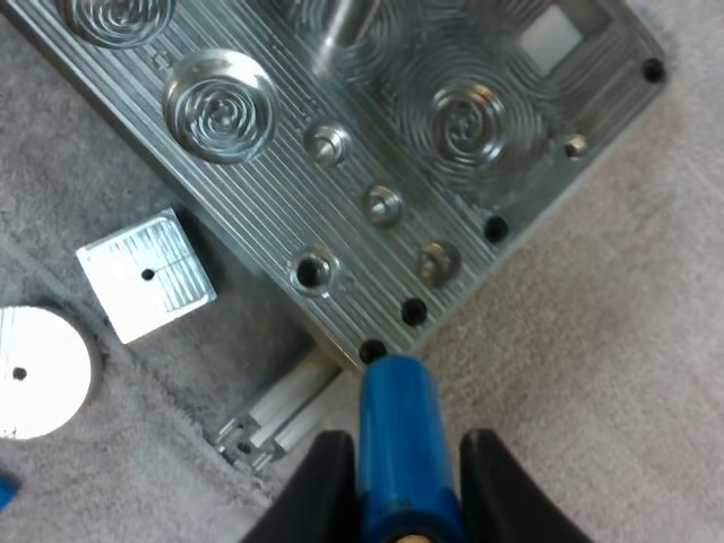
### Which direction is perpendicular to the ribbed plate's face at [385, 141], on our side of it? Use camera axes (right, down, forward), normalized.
[0.20, -0.03, -0.98]

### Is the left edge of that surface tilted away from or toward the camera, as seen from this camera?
Toward.

